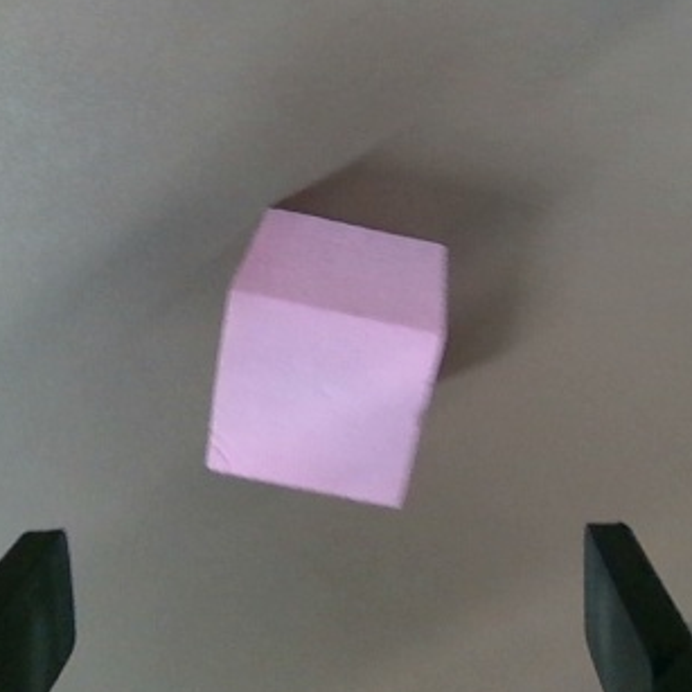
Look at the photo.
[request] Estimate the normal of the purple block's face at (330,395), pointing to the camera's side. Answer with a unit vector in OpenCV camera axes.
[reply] [-0.11, 0.48, -0.87]
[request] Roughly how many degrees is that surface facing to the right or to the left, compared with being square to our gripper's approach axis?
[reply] left by 5 deg
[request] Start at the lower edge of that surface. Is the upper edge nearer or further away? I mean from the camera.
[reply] nearer
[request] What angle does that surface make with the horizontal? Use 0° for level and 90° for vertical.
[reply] 3 deg
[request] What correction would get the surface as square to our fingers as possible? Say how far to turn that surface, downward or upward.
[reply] turn it up by 14 deg
